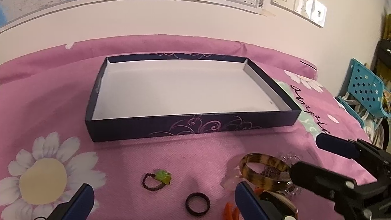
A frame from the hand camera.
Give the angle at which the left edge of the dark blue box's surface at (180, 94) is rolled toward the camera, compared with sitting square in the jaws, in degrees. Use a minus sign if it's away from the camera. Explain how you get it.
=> Normal (right, down, forward): (0.17, -0.77, -0.62)
Line between the fingertips: (0.98, 0.02, 0.19)
Result: 2
